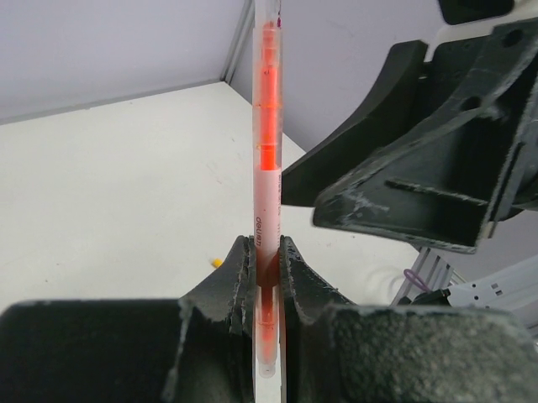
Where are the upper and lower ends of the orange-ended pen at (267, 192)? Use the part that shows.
(268, 0) and (266, 377)

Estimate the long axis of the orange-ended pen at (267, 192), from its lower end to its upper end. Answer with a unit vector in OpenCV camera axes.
(0.01, -0.96, -0.29)

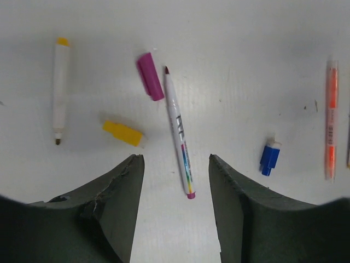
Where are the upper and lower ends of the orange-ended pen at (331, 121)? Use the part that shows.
(333, 60) and (330, 180)

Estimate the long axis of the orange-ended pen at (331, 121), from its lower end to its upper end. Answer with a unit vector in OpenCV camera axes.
(-0.15, -0.96, -0.23)

